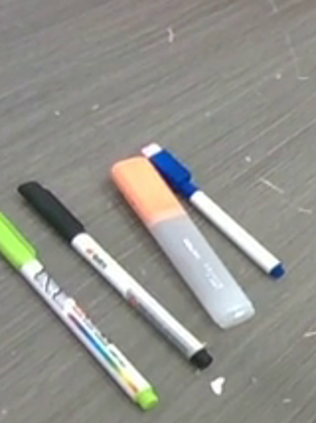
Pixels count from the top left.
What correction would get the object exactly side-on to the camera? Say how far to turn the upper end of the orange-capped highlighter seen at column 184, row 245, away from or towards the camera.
Turn it towards the camera by 26°.
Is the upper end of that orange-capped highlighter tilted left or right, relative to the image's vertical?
Left.
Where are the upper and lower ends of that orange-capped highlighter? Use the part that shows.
column 124, row 159 and column 239, row 324
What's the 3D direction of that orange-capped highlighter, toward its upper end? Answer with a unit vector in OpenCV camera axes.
(-0.46, -0.75, 0.47)
